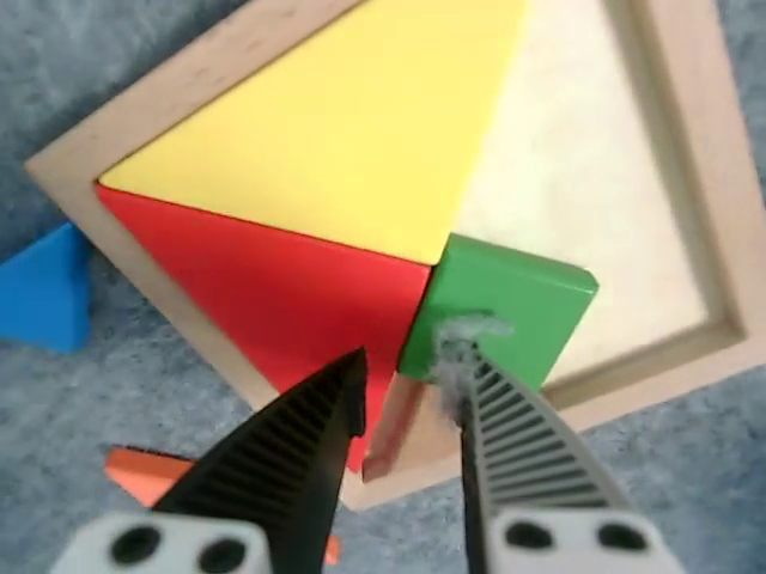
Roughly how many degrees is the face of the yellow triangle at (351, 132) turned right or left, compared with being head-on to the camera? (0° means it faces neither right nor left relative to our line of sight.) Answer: 4° left
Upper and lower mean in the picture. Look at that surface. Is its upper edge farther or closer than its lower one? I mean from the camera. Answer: closer
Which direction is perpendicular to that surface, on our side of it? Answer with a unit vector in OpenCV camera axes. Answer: (-0.02, 0.55, -0.84)
